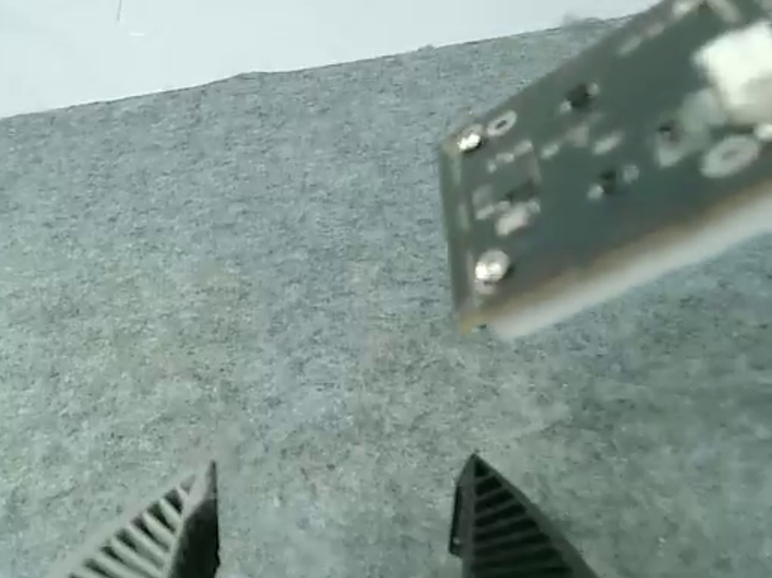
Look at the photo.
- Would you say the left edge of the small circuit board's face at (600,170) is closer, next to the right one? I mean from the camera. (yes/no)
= no
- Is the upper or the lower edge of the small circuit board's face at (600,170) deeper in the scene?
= upper
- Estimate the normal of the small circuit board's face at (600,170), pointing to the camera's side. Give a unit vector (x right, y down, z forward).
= (-0.62, -0.53, -0.58)
